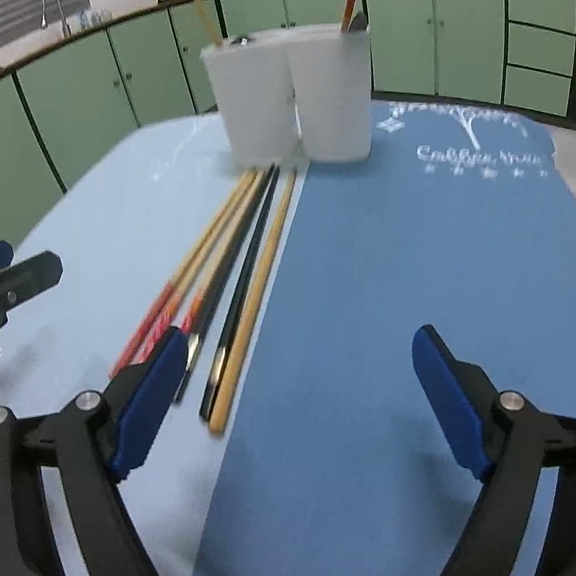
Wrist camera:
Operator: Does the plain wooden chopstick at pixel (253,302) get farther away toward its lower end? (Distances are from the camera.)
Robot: Nope.
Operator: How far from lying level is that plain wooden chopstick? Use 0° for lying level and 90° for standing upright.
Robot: 1 deg.
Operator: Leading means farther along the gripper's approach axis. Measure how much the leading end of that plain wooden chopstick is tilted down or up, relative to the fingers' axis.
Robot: 27 deg up.
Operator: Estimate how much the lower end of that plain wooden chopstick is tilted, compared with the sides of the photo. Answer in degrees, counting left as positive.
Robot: 17
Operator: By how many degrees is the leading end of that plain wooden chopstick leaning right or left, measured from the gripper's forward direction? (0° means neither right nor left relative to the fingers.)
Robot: 10 deg right.
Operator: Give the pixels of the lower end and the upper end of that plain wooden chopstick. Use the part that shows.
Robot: (214,434) and (295,170)
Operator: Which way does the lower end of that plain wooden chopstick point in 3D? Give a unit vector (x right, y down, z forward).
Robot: x=-0.18, y=0.75, z=-0.64
